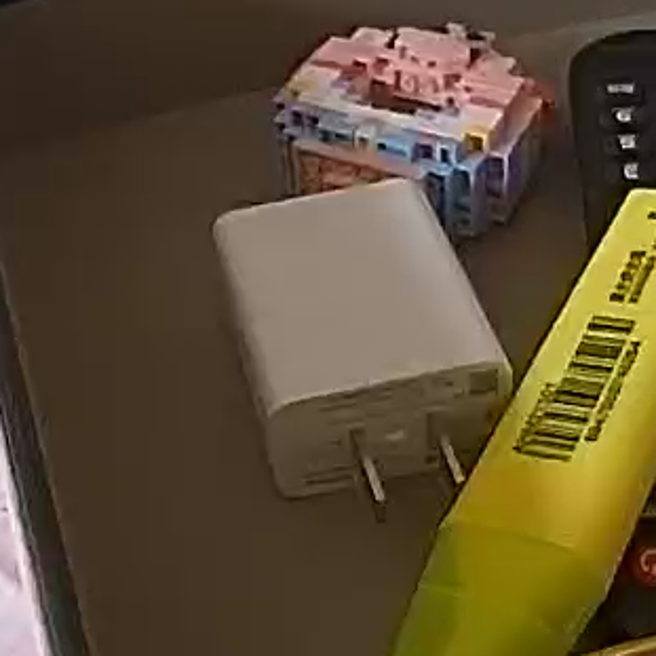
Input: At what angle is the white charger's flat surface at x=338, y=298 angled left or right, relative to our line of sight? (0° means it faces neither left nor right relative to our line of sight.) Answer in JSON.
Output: {"direction": "left", "degrees": 5}
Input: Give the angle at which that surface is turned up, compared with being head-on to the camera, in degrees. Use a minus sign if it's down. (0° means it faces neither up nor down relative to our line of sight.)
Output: 47
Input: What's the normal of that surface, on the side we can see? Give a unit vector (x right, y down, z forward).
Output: x=-0.07, y=-0.72, z=-0.69
